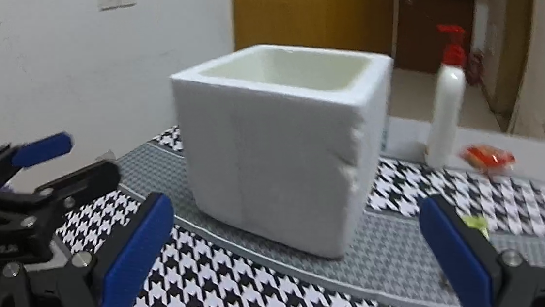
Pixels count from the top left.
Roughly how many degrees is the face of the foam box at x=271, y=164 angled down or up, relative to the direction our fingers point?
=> 8 deg down
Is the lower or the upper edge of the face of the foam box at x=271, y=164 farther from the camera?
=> lower
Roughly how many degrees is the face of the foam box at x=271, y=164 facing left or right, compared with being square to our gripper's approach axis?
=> 23 deg left
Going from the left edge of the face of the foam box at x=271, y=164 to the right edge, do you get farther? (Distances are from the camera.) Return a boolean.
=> false
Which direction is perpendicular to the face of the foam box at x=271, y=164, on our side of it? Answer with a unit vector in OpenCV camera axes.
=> (-0.46, 0.47, -0.76)
